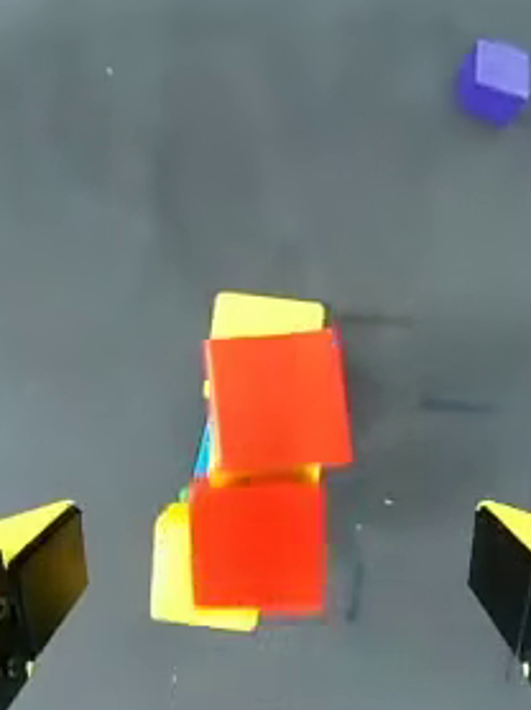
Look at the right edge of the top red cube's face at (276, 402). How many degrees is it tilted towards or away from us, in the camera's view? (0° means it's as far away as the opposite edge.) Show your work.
Normal (right, down, forward): [-0.01, -0.12, -0.99]
Result: 1 degree away
